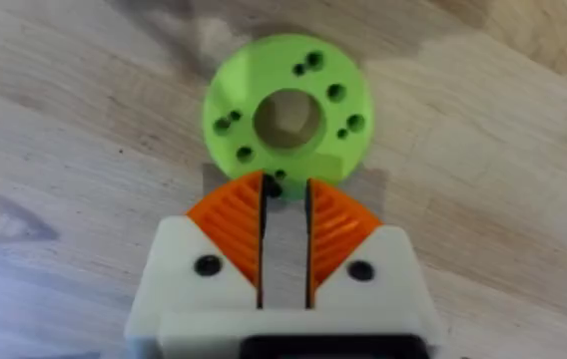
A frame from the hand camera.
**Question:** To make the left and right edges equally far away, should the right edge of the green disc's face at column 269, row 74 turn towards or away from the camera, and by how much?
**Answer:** turn it 3 degrees towards the camera

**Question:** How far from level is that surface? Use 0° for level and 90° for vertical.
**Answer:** 1 degree

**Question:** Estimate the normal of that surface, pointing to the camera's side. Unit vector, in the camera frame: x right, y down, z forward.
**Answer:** [0.09, 0.31, -0.95]

